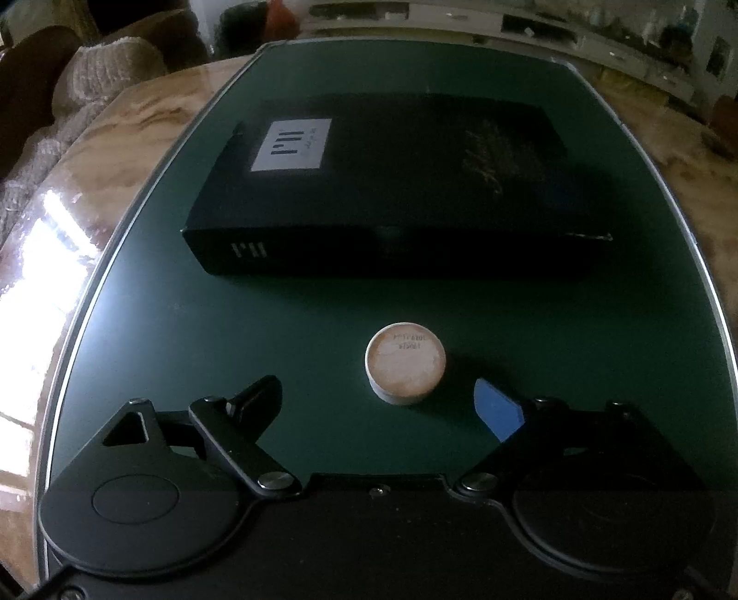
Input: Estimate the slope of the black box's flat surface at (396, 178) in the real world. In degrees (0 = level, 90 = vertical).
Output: 1°.
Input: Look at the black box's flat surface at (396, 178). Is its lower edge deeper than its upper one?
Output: Nope.
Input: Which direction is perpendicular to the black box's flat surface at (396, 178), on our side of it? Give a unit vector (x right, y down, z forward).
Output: (-0.04, -0.49, -0.87)
